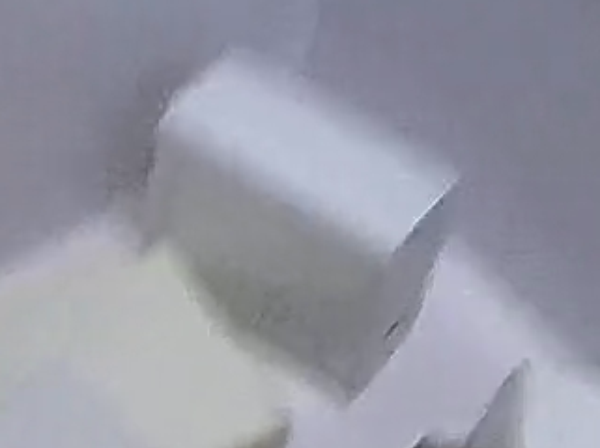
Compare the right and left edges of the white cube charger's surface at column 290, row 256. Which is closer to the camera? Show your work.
Normal (right, down, forward): (-0.53, 0.51, -0.68)
Result: right

